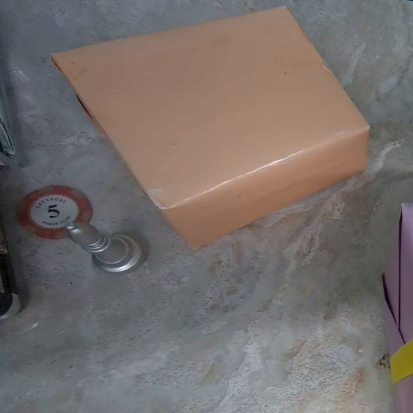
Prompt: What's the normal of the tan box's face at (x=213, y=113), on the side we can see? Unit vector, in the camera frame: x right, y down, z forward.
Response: x=-0.25, y=-0.46, z=-0.85

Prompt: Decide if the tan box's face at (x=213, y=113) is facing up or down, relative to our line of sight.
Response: Up

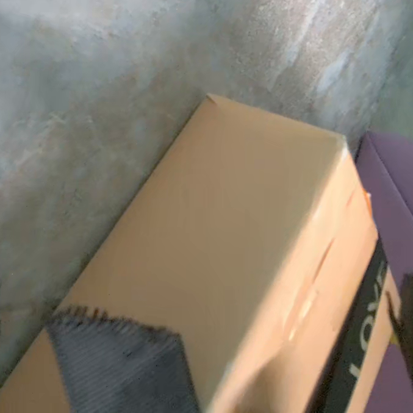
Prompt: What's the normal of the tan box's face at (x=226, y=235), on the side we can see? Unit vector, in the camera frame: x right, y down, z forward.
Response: x=-0.49, y=-0.47, z=-0.74

